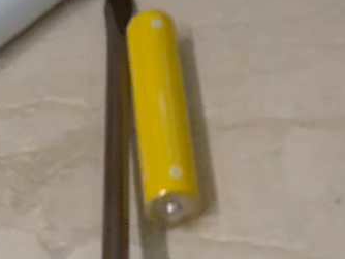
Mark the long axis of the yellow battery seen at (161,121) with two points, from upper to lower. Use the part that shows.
(149,10) and (172,224)
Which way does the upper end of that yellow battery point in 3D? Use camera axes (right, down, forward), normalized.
[-0.11, -0.76, 0.64]
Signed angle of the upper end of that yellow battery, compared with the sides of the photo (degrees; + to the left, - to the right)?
6
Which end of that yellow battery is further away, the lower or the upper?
the upper end
